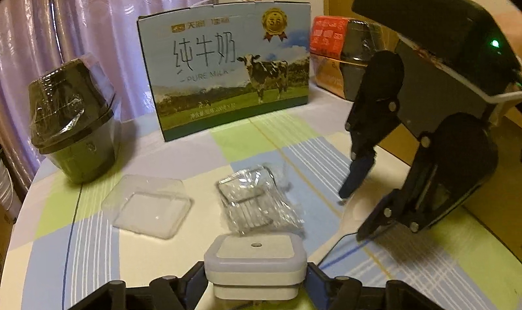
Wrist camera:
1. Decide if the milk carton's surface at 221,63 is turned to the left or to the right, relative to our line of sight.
right
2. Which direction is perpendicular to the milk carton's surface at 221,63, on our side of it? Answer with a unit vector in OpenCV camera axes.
(0.46, 0.46, -0.76)
